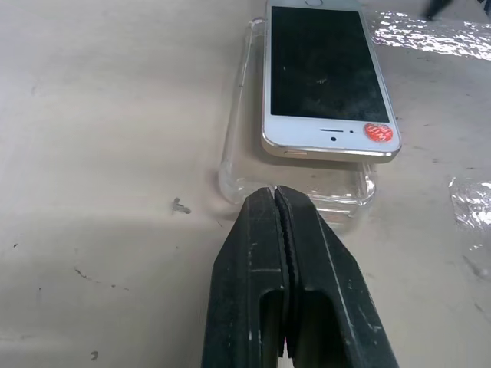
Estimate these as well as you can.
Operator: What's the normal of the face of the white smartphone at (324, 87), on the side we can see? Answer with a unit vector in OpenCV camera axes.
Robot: (0.04, -0.53, -0.85)
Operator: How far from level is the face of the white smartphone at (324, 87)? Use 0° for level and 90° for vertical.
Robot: 2°
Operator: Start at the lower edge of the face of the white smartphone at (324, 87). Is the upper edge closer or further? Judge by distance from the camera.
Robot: Further
